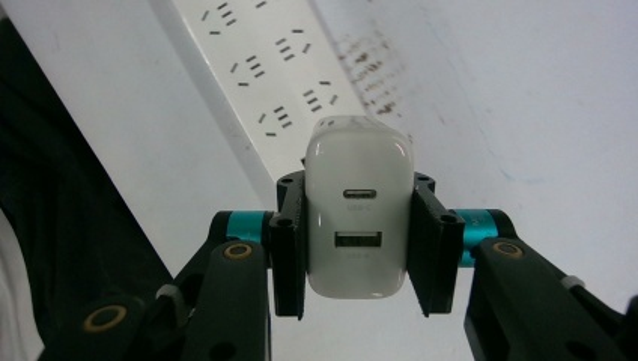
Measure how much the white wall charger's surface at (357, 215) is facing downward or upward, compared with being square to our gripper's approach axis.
4 degrees upward
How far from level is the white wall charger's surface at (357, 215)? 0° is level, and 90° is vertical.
6 degrees
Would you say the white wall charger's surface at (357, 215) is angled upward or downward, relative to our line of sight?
downward
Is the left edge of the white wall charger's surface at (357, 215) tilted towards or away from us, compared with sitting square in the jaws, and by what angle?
2 degrees away from us
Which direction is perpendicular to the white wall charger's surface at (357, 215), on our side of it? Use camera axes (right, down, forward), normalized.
(-0.03, 0.24, -0.97)
